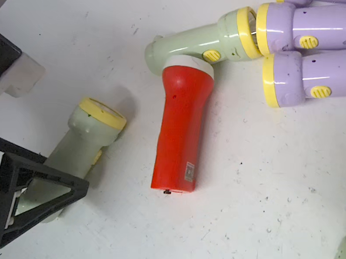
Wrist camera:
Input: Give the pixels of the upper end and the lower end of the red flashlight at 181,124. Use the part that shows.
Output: 189,55 and 173,193
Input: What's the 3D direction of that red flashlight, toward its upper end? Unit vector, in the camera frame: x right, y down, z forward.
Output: [0.12, -0.98, 0.16]
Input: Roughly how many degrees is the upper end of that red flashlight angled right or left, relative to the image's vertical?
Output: right by 7°
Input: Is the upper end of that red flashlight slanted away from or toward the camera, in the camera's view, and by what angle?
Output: away from the camera by 10°
